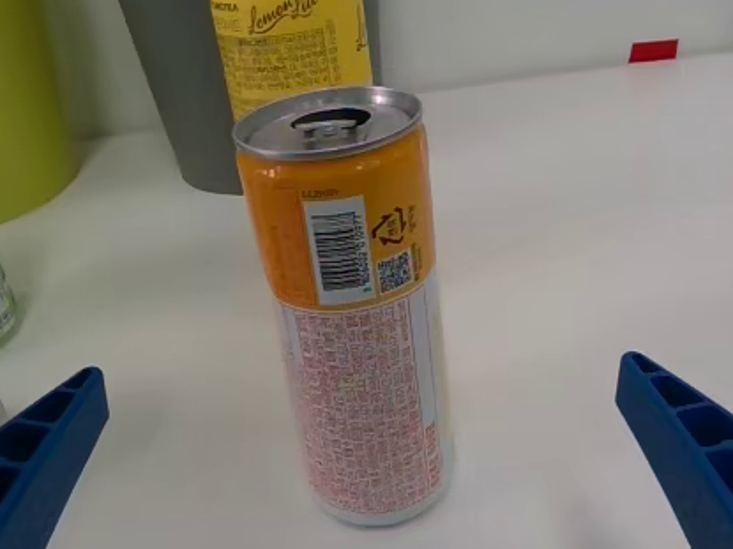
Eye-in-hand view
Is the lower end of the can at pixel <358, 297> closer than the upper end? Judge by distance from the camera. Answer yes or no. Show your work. Ends: lower <391, 523>; upper <329, 89>
Axis, upper to lower (right, down, forward): [0.11, 0.84, 0.53]
Result: No.
